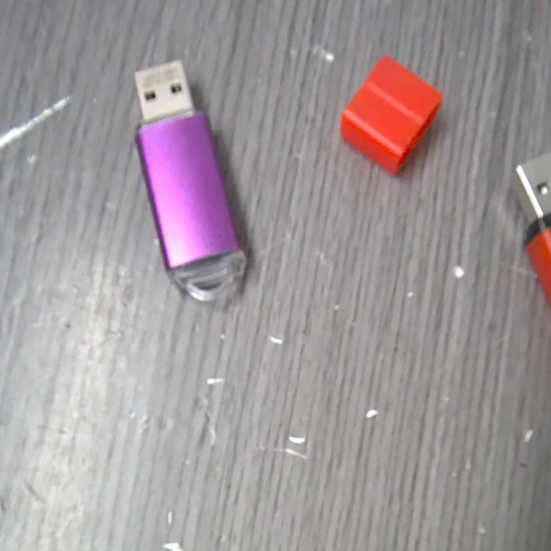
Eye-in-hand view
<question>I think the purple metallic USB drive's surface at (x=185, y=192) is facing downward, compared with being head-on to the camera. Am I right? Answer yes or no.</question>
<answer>No.</answer>
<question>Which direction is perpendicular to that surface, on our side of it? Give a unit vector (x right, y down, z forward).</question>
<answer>[-0.02, -0.39, -0.92]</answer>
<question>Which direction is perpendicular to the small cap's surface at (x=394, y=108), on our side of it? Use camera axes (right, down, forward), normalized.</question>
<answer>[-0.08, -0.39, -0.92]</answer>
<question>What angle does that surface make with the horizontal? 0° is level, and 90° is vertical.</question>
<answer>2°.</answer>
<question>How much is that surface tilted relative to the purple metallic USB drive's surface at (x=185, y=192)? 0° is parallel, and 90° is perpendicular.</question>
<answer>3°.</answer>
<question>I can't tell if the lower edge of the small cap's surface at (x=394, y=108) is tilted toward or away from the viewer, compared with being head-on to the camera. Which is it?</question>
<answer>Toward.</answer>
